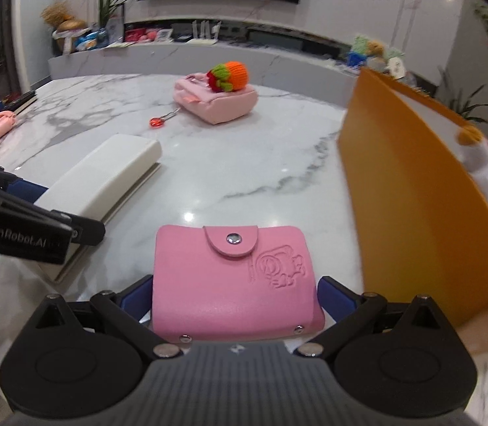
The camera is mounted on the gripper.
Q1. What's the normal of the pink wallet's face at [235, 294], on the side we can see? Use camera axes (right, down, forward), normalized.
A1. x=0.15, y=-0.48, z=-0.87

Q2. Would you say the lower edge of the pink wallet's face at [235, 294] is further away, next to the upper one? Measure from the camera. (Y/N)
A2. N

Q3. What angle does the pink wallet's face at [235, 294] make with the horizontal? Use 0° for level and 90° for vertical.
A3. 14°.

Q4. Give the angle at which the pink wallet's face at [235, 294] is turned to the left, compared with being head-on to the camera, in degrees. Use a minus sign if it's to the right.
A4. -7

